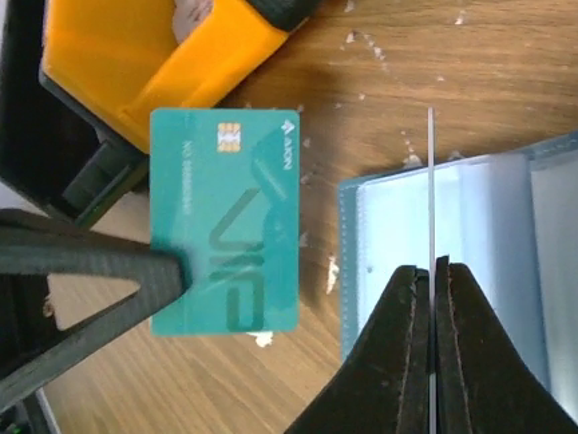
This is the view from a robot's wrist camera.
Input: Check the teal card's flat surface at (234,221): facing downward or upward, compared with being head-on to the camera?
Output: Down.
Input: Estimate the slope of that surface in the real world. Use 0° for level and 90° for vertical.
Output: 52°.
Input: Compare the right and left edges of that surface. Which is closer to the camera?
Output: Right.
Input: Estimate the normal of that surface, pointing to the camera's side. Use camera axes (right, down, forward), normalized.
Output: x=-0.11, y=0.23, z=-0.97
